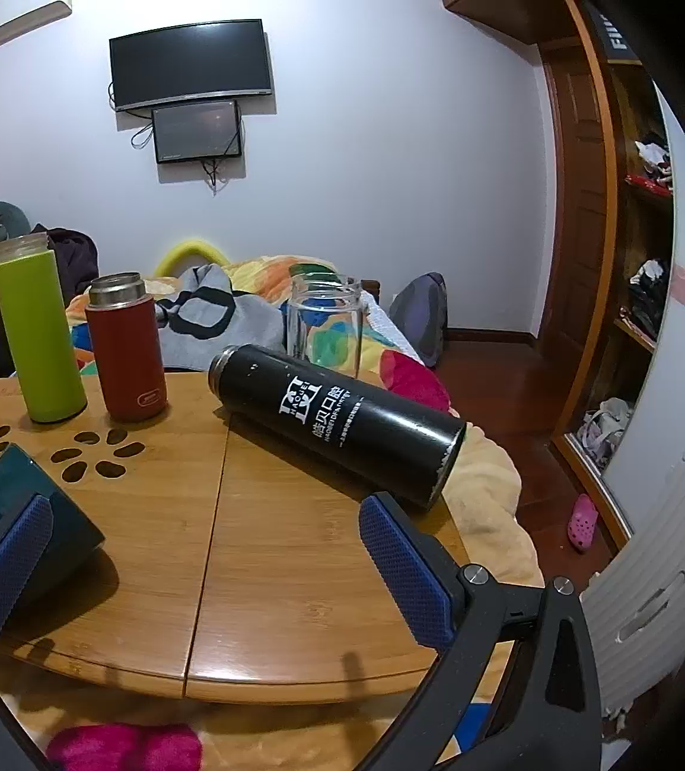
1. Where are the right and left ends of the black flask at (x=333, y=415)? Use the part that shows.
(x=450, y=474) and (x=212, y=359)
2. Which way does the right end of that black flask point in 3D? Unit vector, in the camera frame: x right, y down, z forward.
x=0.84, y=0.35, z=-0.42
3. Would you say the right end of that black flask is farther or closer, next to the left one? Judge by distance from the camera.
Closer.
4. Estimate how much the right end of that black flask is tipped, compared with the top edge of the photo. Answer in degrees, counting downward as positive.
26
